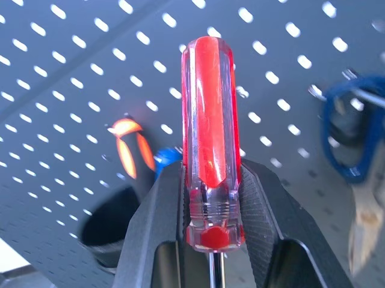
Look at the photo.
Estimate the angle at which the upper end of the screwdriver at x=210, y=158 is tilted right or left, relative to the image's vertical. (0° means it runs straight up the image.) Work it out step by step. Ends: upper x=202, y=36; lower x=218, y=287
Result: 4° left
